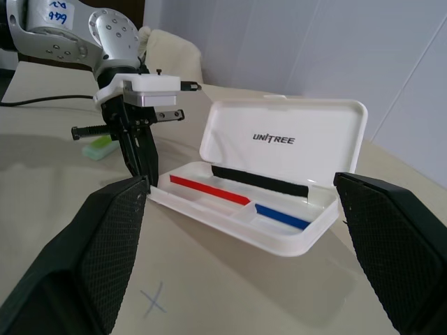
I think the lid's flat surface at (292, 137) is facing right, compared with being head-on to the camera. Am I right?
no
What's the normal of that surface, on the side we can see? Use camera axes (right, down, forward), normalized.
(-0.67, -0.03, -0.74)
